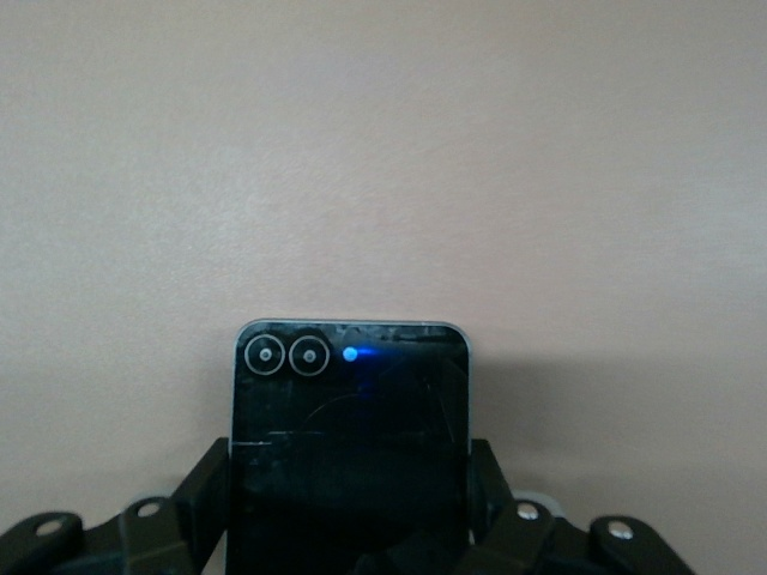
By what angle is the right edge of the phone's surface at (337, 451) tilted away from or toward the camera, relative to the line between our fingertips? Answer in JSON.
{"direction": "none", "degrees": 0}
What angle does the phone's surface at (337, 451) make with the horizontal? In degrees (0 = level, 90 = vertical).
3°
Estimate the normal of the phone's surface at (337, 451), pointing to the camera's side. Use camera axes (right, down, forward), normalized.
x=0.01, y=-0.09, z=-1.00
